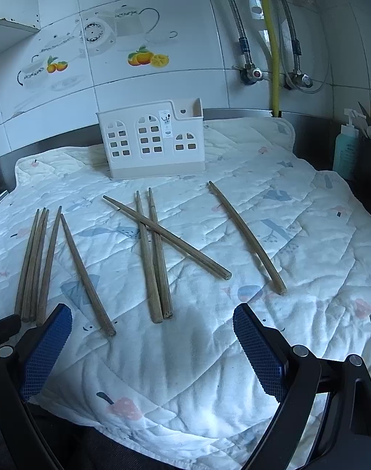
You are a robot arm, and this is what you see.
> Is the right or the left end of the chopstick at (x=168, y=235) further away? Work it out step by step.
Ends: left (x=104, y=195); right (x=231, y=277)
Axis, right to left (right, down, forward): (-0.66, -0.40, 0.64)
Result: the left end
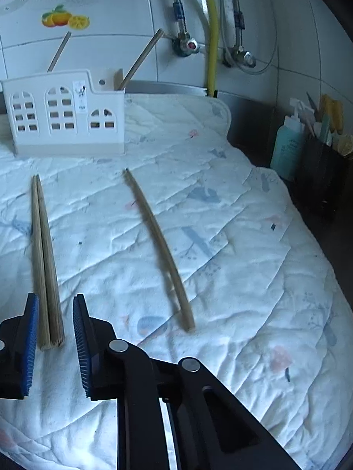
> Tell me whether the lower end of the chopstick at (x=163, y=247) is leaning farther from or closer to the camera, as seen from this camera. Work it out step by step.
Ends: lower (x=193, y=329); upper (x=125, y=169)
Axis, upper to lower (right, down, forward): (0.34, 0.63, -0.69)
Result: closer to the camera
